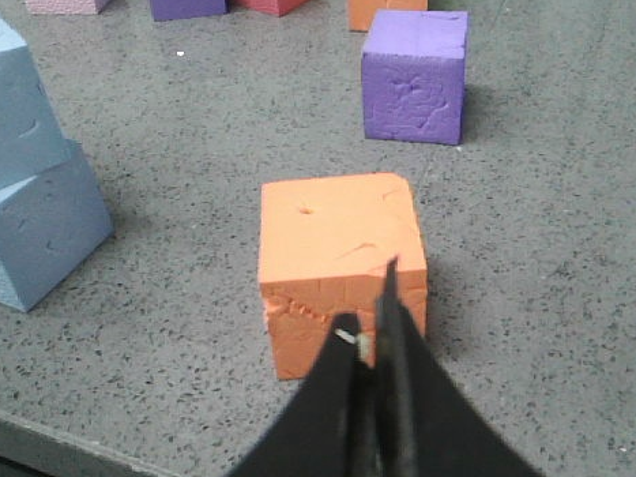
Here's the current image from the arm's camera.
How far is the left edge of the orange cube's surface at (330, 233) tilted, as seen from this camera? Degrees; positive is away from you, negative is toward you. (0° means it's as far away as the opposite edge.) 4
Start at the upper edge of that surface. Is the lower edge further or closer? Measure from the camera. Closer
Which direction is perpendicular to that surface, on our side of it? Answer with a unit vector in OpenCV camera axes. x=-0.06, y=-0.72, z=-0.69
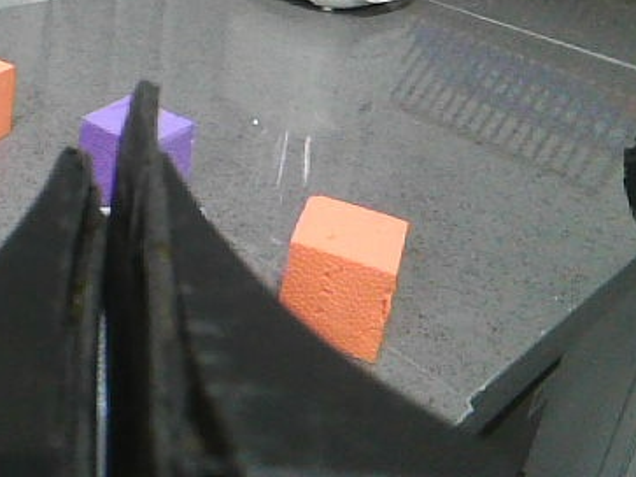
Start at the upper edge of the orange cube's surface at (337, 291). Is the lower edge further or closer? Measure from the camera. Further
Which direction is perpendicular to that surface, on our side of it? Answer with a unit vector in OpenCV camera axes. x=-0.22, y=0.49, z=-0.85
